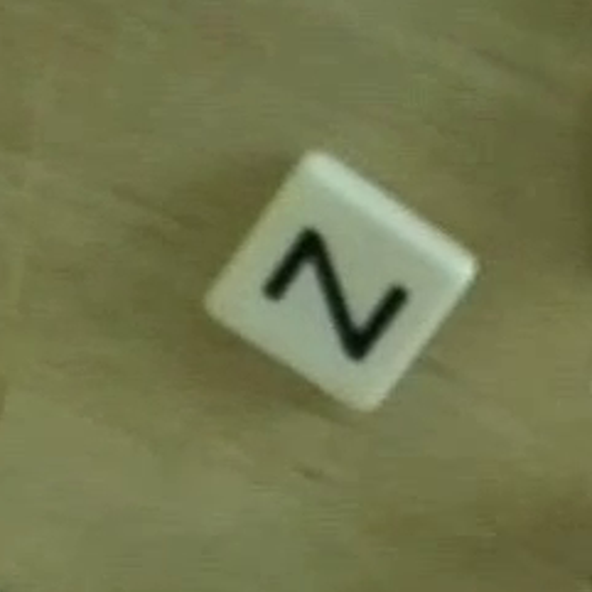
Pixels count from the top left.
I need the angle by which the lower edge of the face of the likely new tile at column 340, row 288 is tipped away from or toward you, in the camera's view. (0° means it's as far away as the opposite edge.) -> away by 20 deg
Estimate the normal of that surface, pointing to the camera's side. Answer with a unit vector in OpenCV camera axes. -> x=-0.20, y=0.34, z=-0.92
